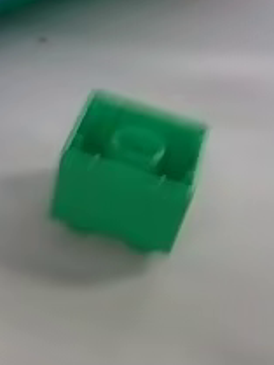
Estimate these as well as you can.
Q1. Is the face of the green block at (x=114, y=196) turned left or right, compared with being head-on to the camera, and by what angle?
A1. left by 15 deg

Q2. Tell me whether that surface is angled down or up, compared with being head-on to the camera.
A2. down

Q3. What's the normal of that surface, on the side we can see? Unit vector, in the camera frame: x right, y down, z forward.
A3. (-0.21, 0.34, -0.92)

